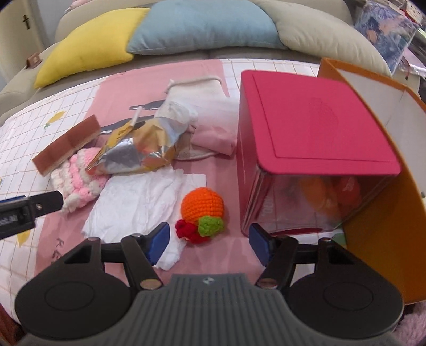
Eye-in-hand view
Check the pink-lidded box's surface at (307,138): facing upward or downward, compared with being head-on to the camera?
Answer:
Up.
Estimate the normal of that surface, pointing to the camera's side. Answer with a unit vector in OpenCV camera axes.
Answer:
[-0.03, -0.55, -0.84]
